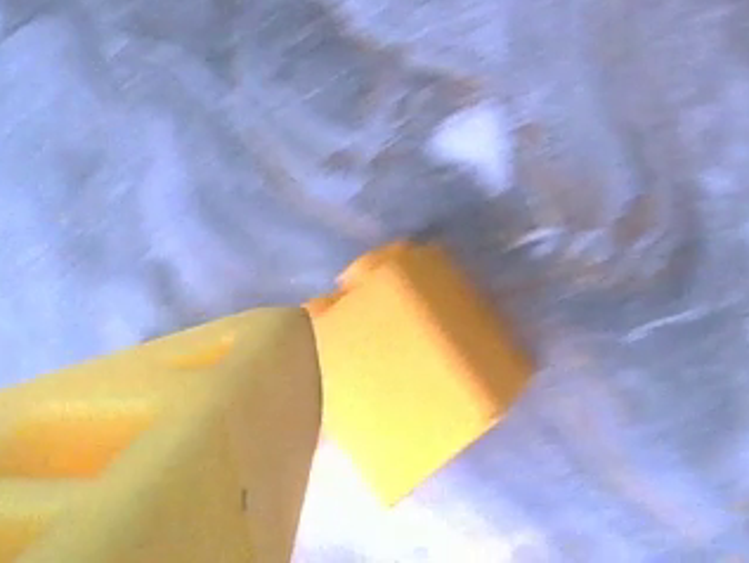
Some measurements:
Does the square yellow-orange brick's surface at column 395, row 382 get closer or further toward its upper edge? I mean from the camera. Closer.
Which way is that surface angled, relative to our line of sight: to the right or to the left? Left.
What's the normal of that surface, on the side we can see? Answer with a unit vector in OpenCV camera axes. [-0.39, 0.13, -0.91]
